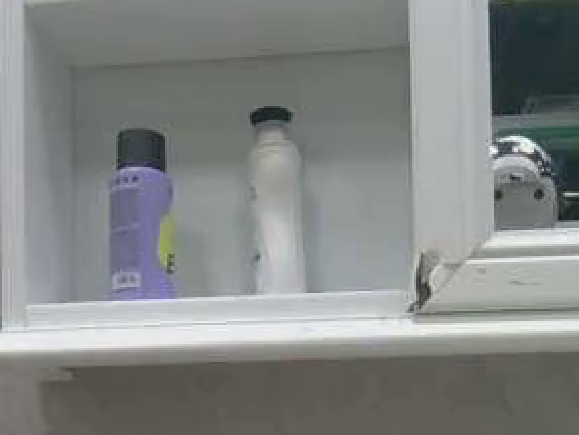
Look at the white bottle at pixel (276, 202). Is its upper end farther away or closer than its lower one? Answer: Farther away.
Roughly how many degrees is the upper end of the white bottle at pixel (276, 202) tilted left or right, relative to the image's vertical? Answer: Left by 2 degrees.
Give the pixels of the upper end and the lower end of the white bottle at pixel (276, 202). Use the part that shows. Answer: (273, 106) and (279, 292)
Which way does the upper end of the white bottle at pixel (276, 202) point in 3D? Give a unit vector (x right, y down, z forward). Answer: x=-0.04, y=-0.95, z=0.31
